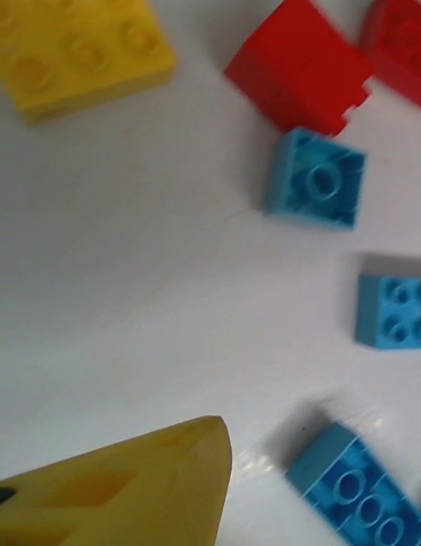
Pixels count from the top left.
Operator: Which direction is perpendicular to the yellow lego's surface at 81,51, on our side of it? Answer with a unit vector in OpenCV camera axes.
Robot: (0.25, 0.07, -0.96)
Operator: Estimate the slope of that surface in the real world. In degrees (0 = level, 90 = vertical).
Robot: 4 deg
